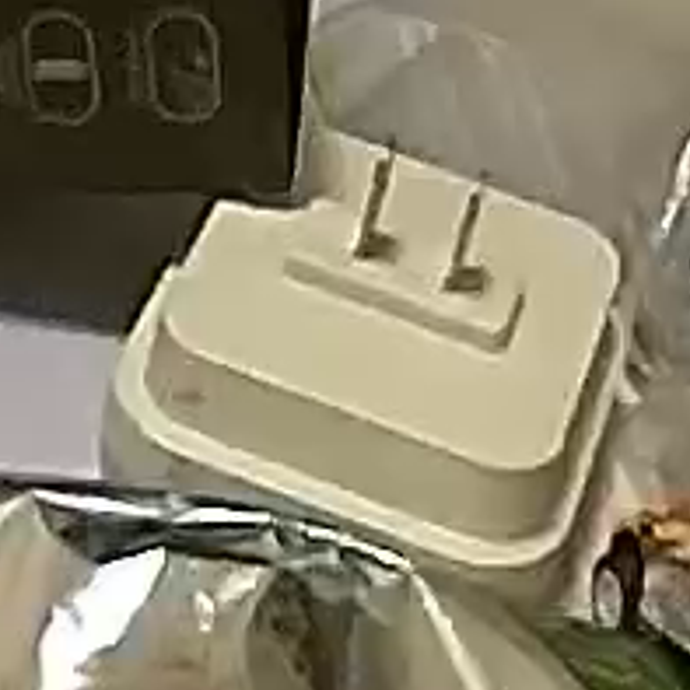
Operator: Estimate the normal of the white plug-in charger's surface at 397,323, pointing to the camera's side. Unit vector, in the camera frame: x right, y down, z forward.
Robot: x=0.11, y=-0.74, z=-0.66
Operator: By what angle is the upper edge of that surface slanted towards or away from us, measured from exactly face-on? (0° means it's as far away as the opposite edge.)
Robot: 49° away from us
